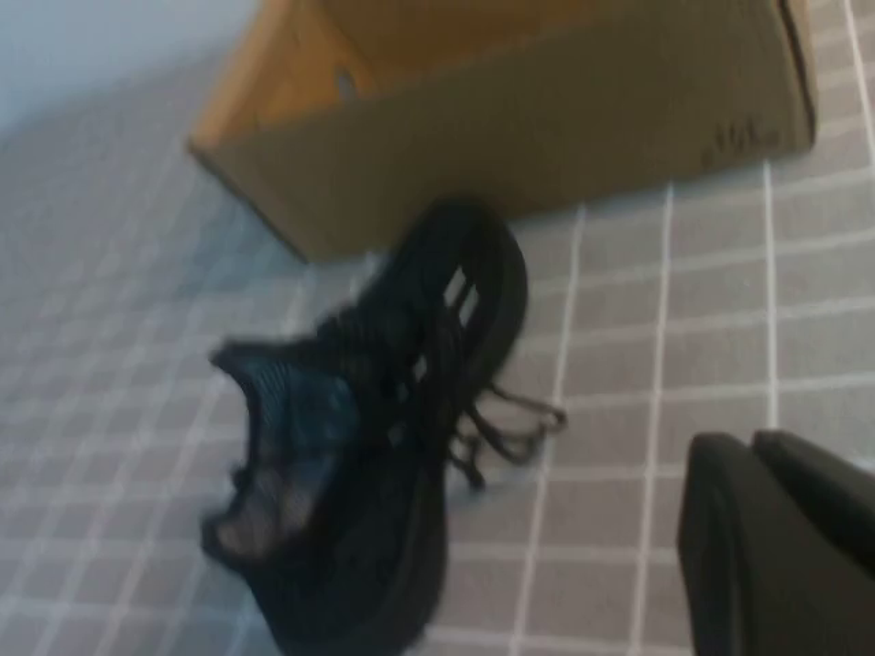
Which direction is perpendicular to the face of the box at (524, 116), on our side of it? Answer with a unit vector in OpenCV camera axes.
[-0.14, 0.86, -0.49]
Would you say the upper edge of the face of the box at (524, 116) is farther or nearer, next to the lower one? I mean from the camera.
Nearer
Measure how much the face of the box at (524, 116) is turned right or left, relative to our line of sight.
6° left
